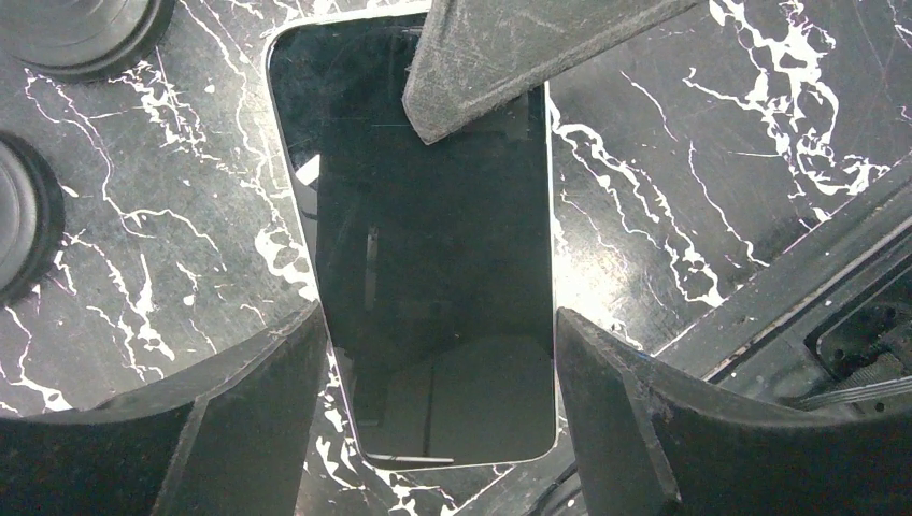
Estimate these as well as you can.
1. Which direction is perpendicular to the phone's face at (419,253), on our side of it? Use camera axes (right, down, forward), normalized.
x=0.04, y=0.33, z=-0.94
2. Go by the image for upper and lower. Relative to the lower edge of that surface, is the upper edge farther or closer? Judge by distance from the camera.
closer
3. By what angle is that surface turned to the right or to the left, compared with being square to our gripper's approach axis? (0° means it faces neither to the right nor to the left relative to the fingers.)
right by 2°
